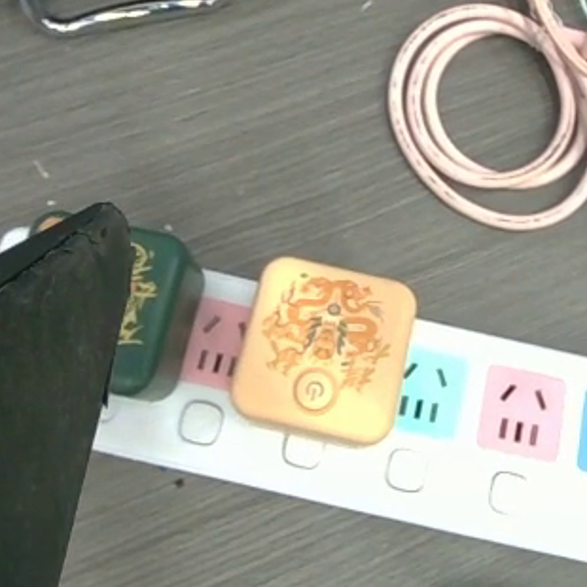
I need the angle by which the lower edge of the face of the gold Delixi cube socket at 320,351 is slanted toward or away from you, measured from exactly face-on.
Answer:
toward by 8°
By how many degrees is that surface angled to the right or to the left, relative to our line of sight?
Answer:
right by 1°
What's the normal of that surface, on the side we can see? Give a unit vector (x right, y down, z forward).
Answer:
(-0.01, -0.20, -0.98)
